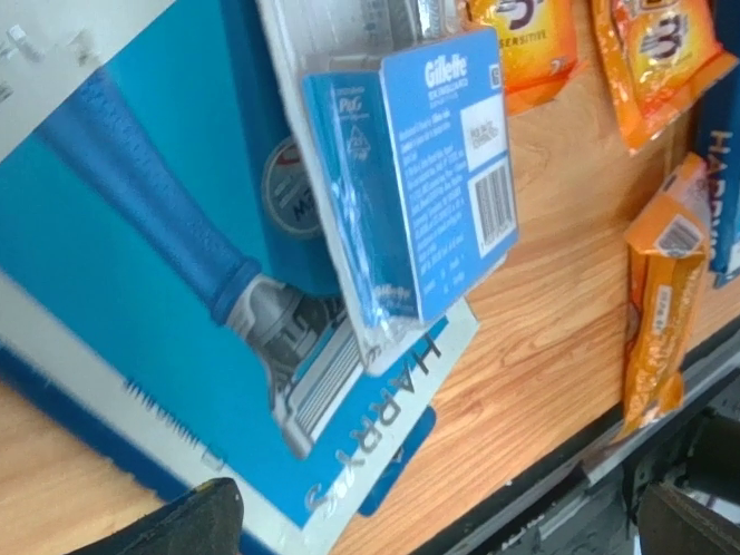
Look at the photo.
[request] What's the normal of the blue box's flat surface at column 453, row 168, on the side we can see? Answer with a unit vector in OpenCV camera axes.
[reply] x=0.86, y=0.00, z=-0.52
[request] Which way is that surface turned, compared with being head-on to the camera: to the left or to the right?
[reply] right
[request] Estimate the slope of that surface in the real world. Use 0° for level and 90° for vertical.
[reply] 18 degrees
